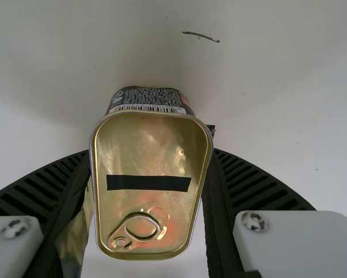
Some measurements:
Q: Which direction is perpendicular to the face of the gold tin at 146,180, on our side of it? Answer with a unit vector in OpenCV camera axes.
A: x=0.15, y=0.38, z=-0.91
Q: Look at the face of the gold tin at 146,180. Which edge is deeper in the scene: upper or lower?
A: lower
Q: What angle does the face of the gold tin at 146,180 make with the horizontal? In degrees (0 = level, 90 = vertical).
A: 5°
